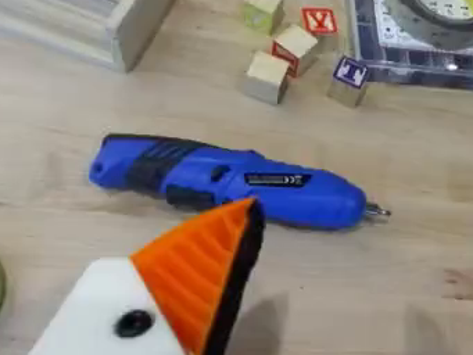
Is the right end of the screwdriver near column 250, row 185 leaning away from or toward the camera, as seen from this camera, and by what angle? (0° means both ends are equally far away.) Toward by 4°.
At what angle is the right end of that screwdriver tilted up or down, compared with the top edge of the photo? Down by 12°.
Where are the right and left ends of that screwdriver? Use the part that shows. column 389, row 215 and column 93, row 151
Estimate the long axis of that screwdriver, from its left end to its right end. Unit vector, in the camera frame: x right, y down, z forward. x=0.97, y=0.22, z=-0.10
